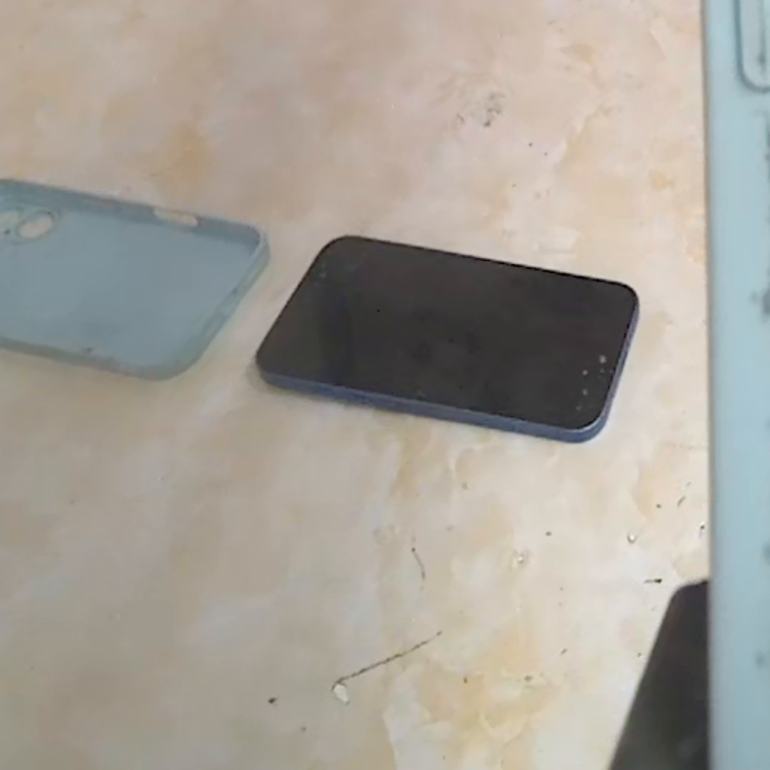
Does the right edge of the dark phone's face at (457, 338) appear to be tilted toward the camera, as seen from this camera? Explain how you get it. Normal (right, down, forward): x=-0.23, y=-0.58, z=-0.78
Result: Yes.
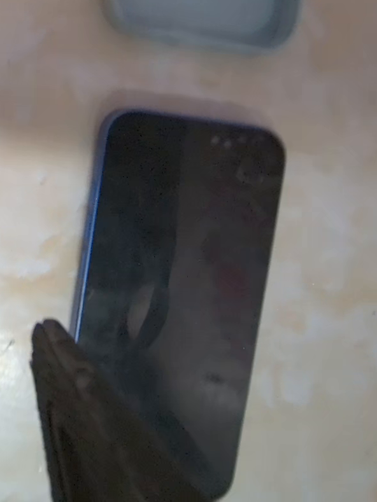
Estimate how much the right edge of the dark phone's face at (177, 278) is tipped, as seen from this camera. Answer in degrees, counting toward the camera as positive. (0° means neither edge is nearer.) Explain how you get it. Normal (right, down, forward): x=0.46, y=0.30, z=-0.83
Result: -28
